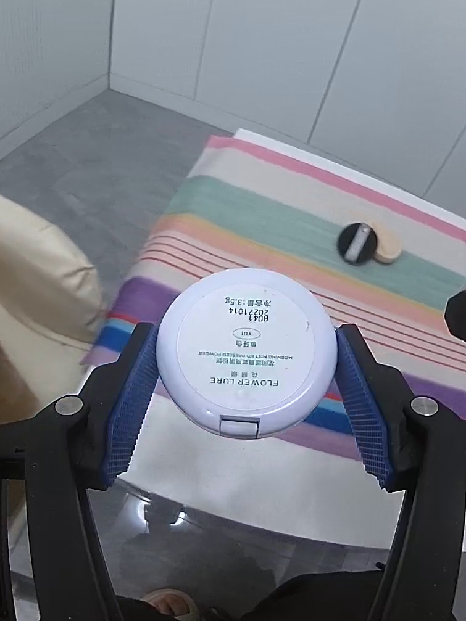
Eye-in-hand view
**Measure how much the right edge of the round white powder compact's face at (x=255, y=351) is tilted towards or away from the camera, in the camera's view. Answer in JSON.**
{"direction": "away", "degrees": 5}

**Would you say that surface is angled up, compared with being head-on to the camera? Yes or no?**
Yes.

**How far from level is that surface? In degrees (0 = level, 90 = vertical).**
11 degrees.

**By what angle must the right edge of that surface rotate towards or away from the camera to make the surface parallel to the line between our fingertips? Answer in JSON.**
{"turn": "towards", "degrees": 2}

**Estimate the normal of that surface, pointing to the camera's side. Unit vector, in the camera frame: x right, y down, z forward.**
[0.02, -0.39, -0.92]

